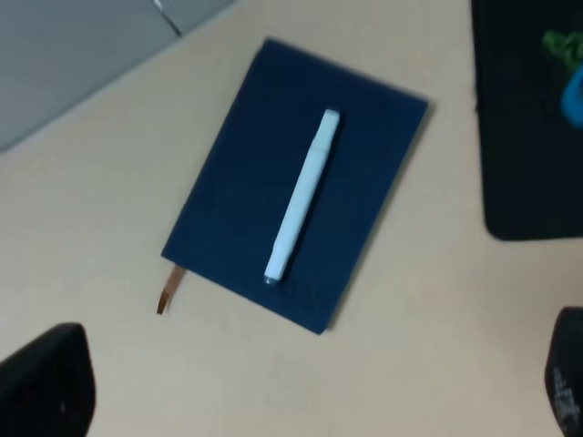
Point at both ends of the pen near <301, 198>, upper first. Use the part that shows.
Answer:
<334, 111> and <269, 284>
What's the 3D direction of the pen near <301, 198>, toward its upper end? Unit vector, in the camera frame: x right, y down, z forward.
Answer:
(0.35, -0.93, 0.11)
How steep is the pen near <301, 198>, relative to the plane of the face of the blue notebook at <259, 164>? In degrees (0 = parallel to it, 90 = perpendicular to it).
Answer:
0°
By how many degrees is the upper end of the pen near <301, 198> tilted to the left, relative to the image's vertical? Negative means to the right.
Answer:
-21
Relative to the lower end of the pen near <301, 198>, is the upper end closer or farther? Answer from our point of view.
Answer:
Farther
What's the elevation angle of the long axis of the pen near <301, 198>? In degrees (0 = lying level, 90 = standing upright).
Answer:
3°
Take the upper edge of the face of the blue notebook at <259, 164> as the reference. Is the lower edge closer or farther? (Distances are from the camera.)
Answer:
Closer
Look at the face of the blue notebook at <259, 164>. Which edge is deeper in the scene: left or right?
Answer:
Left
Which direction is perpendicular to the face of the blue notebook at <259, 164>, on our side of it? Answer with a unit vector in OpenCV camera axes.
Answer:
(-0.14, -0.17, -0.98)
